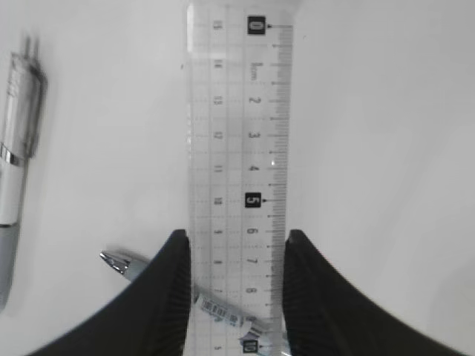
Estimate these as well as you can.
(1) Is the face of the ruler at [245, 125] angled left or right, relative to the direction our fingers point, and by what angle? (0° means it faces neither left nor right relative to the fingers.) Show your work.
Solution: Normal (right, down, forward): (0.05, 0.30, -0.95)
Fingers: (-0.02, -0.45, 0.89)
Result: right by 2 degrees
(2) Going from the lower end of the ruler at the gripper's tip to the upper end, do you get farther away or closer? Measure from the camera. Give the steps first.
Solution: Ends: upper [245, 2]; lower [231, 355]
Axis, lower to upper (right, down, forward): (0.04, -0.96, -0.26)
Result: closer
